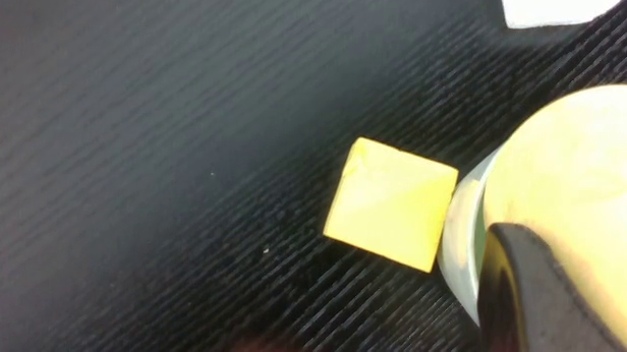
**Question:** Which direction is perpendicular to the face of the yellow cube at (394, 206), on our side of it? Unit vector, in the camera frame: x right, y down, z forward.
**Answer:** (-0.02, -0.16, -0.99)

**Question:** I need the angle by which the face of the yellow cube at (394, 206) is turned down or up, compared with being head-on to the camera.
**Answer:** 6 degrees up

